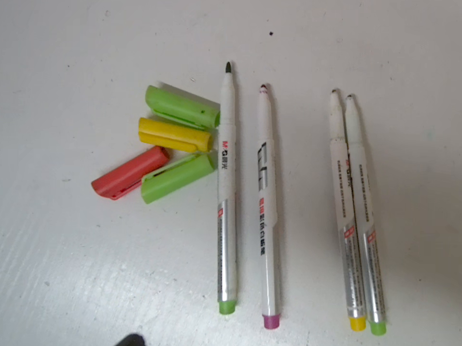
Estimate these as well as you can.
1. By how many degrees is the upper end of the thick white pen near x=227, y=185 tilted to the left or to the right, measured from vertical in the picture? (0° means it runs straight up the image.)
0°.
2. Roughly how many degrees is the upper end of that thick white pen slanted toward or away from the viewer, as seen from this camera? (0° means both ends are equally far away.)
Away by 2°.
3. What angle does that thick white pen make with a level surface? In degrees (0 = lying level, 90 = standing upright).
1°.
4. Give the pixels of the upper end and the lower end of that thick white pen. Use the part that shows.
x=228, y=62 and x=227, y=314
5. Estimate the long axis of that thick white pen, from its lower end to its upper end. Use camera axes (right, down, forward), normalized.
x=0.00, y=-1.00, z=0.07
